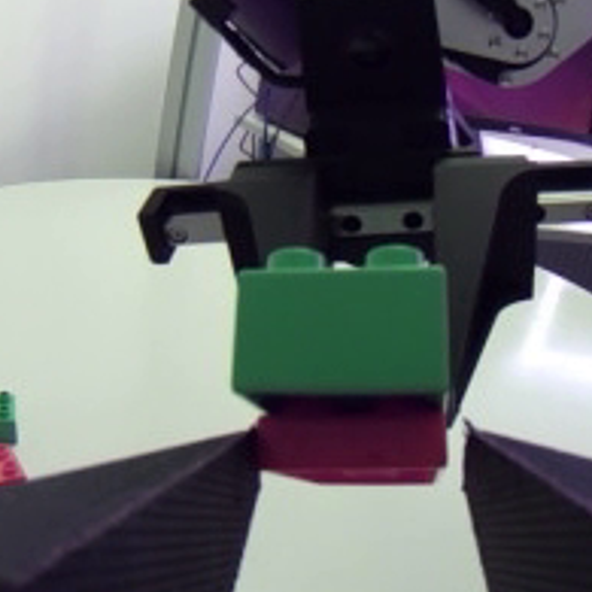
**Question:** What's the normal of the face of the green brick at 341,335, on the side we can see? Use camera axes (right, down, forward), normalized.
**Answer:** [-0.20, -0.15, -0.97]

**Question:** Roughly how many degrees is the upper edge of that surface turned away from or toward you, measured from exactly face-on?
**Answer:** away from me by 5°

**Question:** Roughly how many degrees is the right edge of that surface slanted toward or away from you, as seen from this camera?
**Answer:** toward me by 8°

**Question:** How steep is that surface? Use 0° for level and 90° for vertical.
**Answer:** 60°

